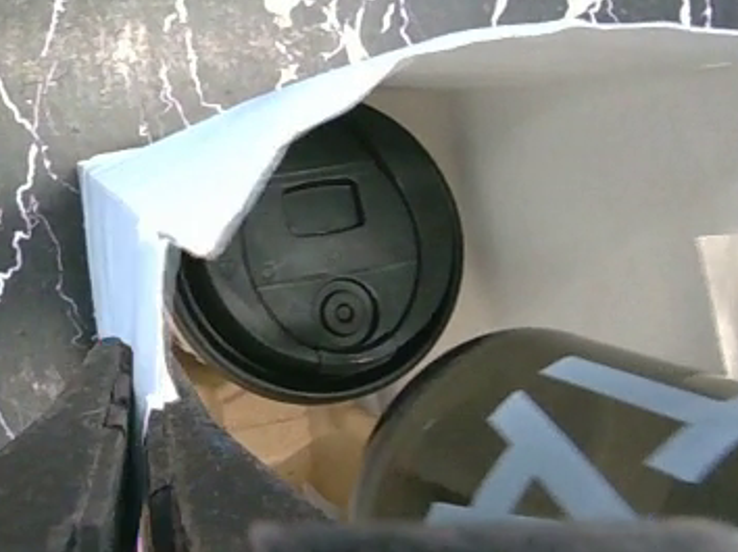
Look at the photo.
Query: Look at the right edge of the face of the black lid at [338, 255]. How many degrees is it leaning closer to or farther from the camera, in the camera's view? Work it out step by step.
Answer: Normal (right, down, forward): (0.35, -0.07, -0.94)
Result: 19° farther
